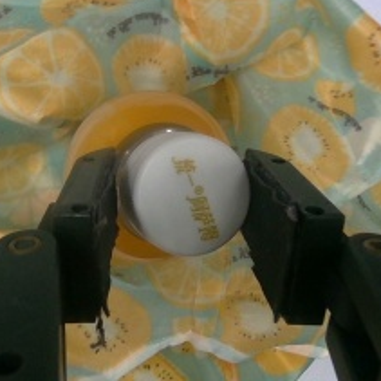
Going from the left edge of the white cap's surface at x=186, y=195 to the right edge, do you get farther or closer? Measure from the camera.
Farther.

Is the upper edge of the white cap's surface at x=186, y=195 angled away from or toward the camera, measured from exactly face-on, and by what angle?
0 degrees.

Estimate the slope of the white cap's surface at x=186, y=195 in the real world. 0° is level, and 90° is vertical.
8 degrees.

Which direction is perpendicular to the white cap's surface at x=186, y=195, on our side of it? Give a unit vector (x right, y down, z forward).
[0.26, -0.01, -0.96]

